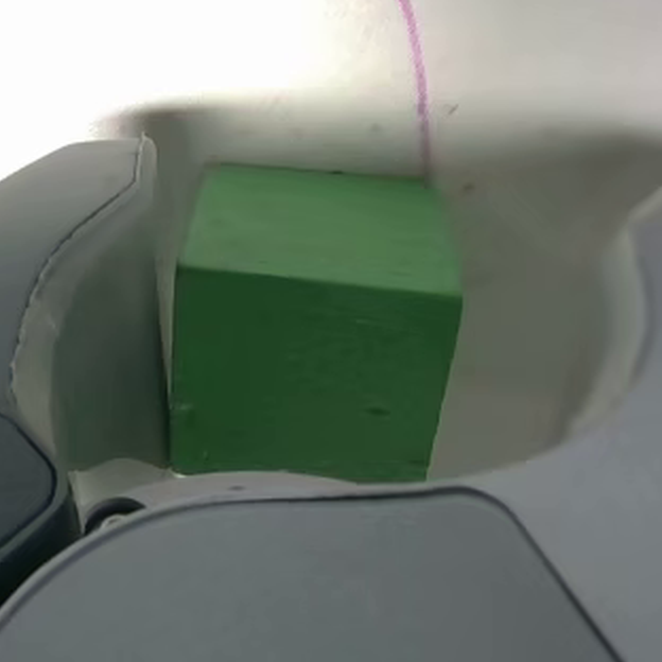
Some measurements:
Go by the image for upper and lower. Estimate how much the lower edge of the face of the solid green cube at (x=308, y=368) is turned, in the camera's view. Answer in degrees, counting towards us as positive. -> -31
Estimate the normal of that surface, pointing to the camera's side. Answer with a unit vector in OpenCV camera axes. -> (0.00, 0.48, -0.88)
